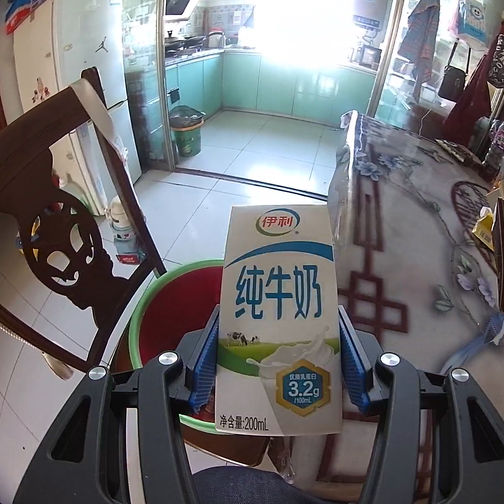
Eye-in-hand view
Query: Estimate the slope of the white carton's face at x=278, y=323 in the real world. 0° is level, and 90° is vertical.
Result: 15 deg
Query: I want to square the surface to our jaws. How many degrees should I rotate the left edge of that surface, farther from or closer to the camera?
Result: turn it closer to the camera by 1 deg
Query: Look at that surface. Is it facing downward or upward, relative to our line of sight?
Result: upward
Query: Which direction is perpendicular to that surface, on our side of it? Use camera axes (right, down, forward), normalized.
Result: [-0.11, -0.43, -0.89]
